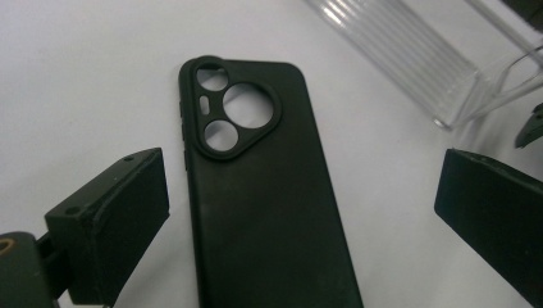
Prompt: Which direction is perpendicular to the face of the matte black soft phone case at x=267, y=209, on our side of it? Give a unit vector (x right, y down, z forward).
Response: x=0.28, y=-0.35, z=-0.89

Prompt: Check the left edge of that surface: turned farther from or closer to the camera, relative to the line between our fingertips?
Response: closer

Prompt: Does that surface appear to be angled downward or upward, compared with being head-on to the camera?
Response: up

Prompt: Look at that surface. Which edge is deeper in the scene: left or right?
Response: right

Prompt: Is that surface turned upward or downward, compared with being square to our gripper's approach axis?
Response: up

